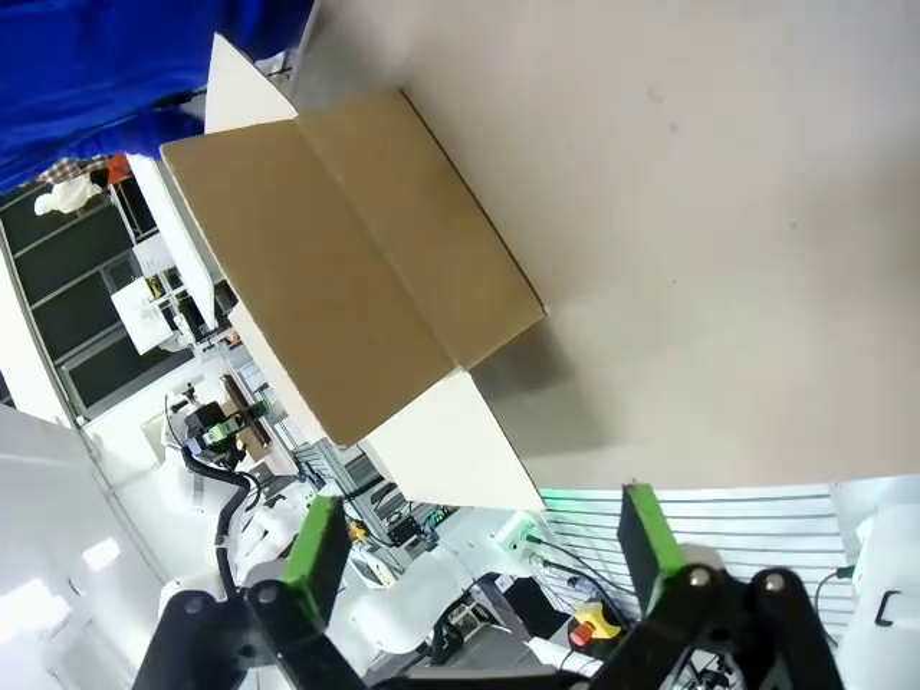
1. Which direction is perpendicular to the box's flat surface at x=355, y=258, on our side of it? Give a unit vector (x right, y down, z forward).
[0.45, -0.21, -0.86]
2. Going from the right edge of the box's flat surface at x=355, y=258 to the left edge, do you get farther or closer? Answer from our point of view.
closer
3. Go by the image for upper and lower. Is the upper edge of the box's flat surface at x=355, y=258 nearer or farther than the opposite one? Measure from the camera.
farther
